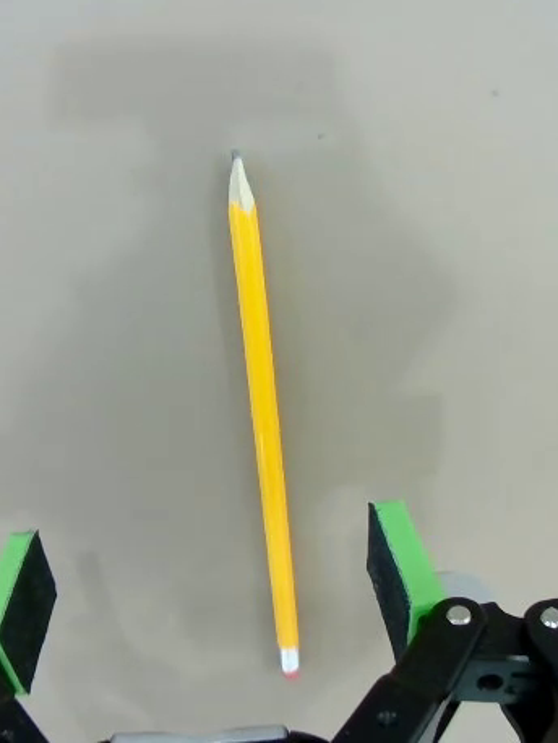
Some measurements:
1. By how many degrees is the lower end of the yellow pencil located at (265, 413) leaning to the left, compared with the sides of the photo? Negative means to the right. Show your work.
Ends: lower (288, 676); upper (233, 151)
Result: -6
